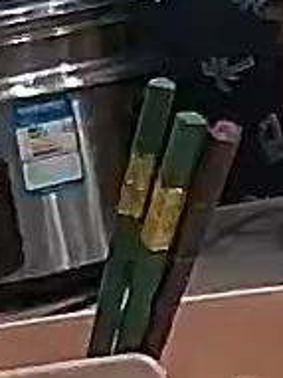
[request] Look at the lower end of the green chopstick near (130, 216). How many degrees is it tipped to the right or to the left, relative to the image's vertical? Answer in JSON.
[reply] {"direction": "left", "degrees": 13}
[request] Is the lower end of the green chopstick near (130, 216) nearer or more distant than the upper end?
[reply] More distant
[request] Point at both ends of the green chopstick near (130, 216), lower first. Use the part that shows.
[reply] (98, 357) and (164, 76)
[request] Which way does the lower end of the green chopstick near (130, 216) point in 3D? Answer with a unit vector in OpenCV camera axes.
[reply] (-0.20, 0.93, 0.30)
